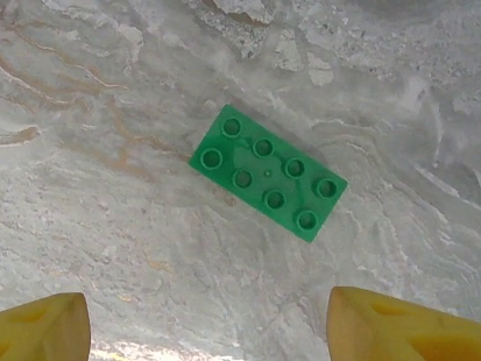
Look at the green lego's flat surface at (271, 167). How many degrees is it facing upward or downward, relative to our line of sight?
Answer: Upward by 1 deg.
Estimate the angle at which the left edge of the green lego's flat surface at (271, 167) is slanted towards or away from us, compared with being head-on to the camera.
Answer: Towards us by 10 deg.
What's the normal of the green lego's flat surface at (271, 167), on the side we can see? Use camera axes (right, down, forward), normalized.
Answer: (0.10, 0.01, -0.99)
